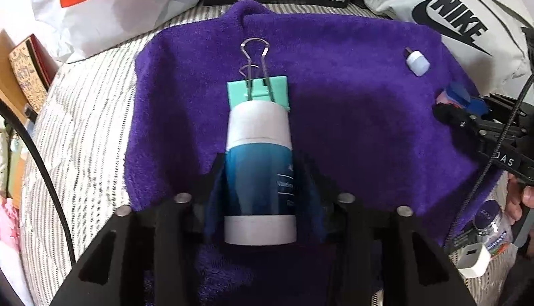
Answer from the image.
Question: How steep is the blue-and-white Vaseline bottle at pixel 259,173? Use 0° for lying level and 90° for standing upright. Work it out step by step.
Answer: Ends: upper 254,100; lower 265,245
Axis, lower to upper (right, down, forward): x=-0.08, y=-0.95, z=0.31
Up: x=0.04, y=-0.35, z=-0.94
Result: 2 deg.

